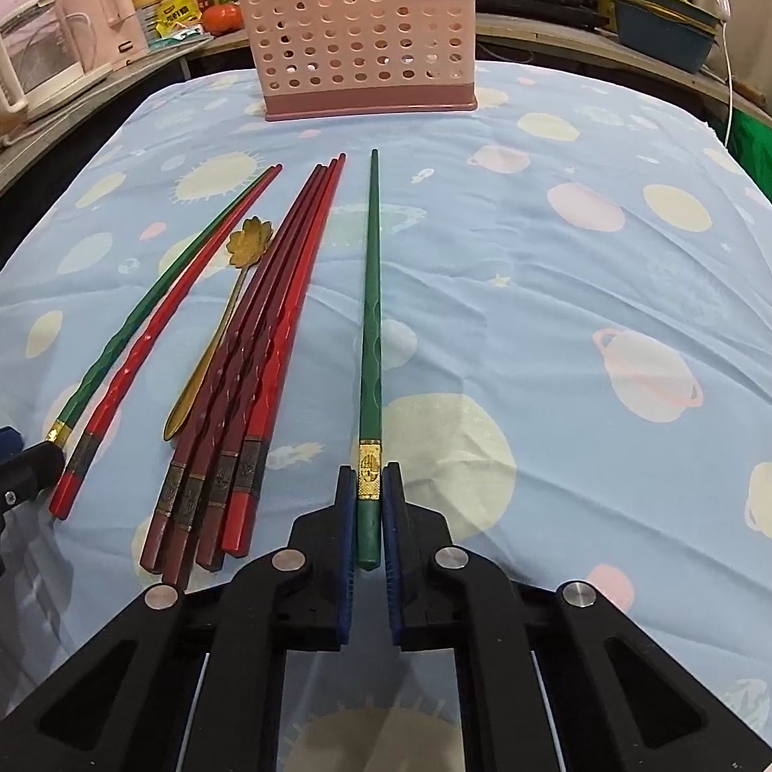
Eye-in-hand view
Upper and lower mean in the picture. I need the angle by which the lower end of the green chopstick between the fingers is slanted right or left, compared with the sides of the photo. 1° left
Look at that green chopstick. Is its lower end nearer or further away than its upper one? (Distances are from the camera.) Nearer
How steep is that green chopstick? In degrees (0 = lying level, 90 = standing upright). 2°
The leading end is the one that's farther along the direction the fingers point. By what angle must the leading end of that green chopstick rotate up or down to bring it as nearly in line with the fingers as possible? Turn it 40° down
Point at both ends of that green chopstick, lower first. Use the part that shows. (x=368, y=570) and (x=374, y=149)
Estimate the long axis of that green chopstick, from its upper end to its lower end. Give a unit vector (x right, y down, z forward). [0.01, 0.83, -0.55]
